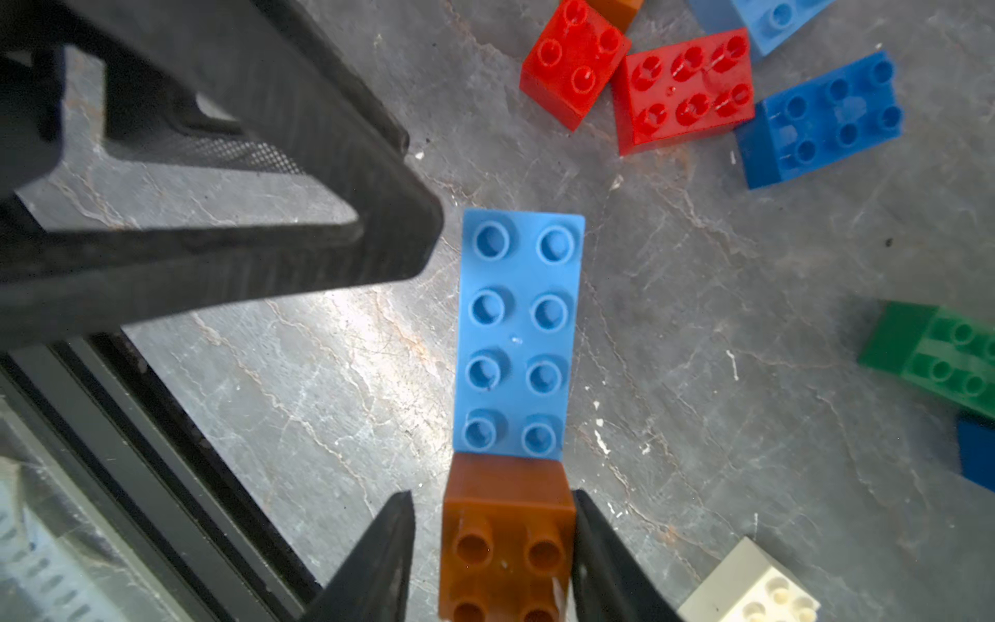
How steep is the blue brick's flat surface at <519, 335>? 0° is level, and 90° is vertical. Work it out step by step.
Normal (right, down, forward): (-0.01, 0.17, -0.99)
Up: (0.00, 0.15, -0.99)
Result: 1 degree
